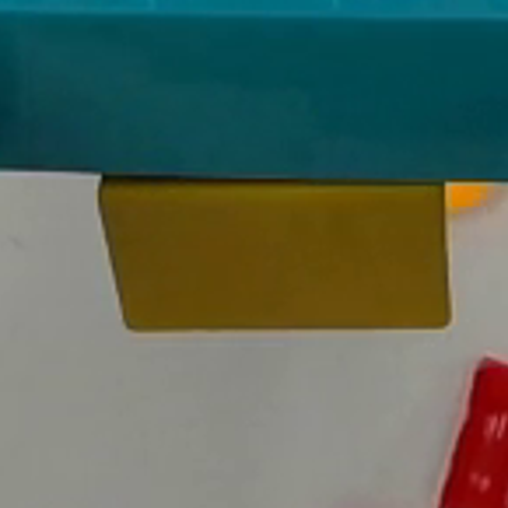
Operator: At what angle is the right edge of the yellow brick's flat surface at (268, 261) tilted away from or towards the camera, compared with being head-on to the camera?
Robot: towards the camera by 6 deg
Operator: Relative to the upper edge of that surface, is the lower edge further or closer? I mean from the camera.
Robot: further
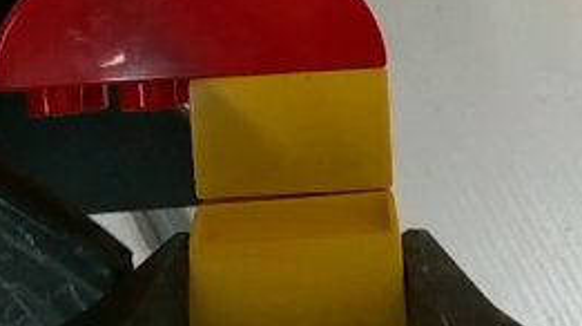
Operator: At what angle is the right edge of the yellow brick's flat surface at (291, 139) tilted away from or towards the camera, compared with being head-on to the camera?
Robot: towards the camera by 3 deg
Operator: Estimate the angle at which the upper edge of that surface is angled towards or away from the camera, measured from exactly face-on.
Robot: towards the camera by 3 deg
